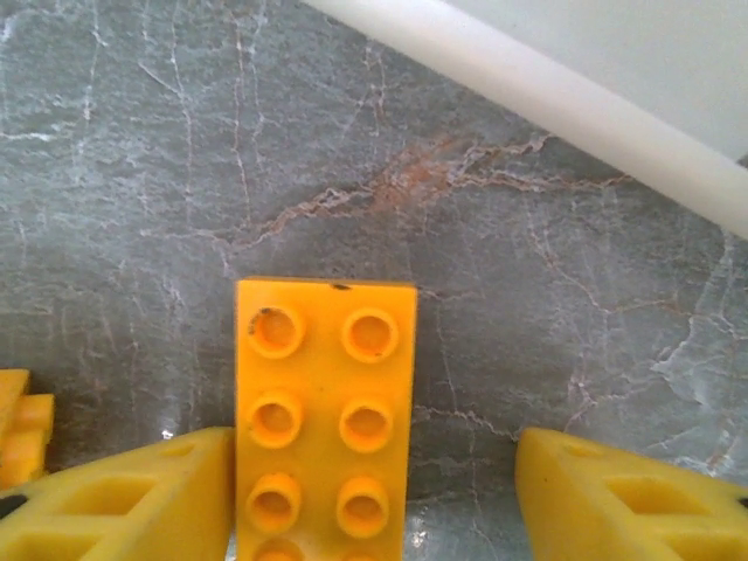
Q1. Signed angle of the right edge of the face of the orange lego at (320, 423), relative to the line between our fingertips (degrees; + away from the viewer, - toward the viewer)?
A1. 1

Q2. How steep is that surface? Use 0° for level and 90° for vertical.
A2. 1°

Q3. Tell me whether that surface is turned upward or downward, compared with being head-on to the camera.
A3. down

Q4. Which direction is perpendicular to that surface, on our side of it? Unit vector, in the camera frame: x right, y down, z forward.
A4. [0.00, 0.11, -0.99]

